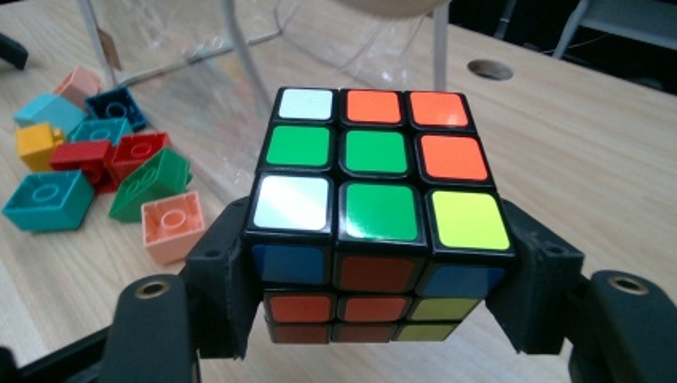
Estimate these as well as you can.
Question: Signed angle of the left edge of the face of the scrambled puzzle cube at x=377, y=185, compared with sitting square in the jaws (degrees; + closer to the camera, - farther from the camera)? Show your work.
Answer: Normal (right, down, forward): (0.05, -0.60, -0.80)
Line between the fingertips: (1.00, 0.01, 0.01)
Result: 3

